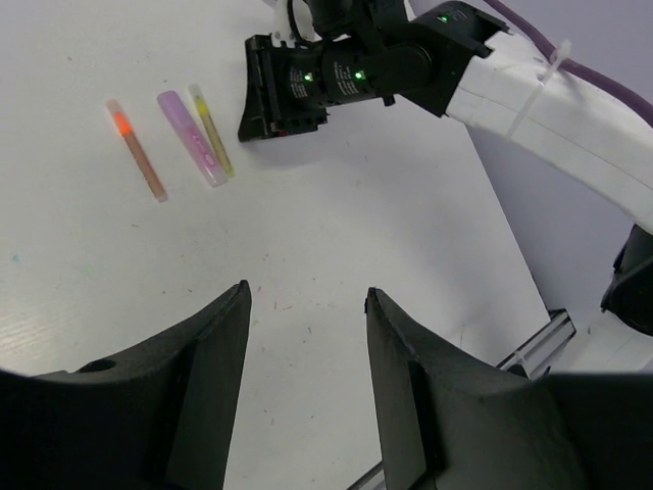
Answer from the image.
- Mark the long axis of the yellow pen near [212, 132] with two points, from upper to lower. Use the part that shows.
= [192, 84] and [231, 177]
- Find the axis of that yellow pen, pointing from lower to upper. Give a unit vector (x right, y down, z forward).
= (-0.40, -0.91, 0.10)
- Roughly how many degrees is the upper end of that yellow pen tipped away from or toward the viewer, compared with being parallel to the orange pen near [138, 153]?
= 5 degrees away
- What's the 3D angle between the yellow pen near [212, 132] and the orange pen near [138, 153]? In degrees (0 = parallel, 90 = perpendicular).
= 7 degrees
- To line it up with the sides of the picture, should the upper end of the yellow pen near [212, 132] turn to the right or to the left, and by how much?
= turn it 23 degrees right
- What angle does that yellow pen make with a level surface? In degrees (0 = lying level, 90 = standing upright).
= 3 degrees
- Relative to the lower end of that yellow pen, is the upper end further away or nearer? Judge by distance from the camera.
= further away
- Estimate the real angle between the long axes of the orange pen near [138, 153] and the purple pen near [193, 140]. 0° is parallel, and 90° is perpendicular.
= 6 degrees
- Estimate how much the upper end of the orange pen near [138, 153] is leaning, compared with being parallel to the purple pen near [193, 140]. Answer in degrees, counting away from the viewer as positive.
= 4
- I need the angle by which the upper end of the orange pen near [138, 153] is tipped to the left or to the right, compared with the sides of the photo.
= 28 degrees left
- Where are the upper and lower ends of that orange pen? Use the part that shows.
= [110, 100] and [164, 201]
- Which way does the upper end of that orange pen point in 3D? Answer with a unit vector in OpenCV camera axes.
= (-0.48, -0.88, 0.01)
